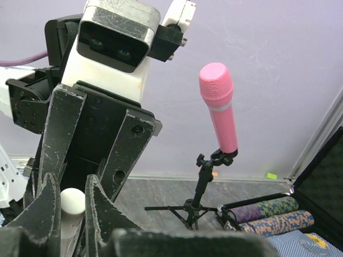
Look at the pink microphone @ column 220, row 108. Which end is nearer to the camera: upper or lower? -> Upper
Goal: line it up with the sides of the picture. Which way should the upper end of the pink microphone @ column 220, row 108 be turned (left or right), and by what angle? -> Turn it 12° right
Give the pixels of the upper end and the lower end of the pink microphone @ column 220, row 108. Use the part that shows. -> column 211, row 63 and column 230, row 153
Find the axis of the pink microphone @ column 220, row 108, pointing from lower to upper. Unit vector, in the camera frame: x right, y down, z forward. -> x=-0.25, y=-0.56, z=-0.79
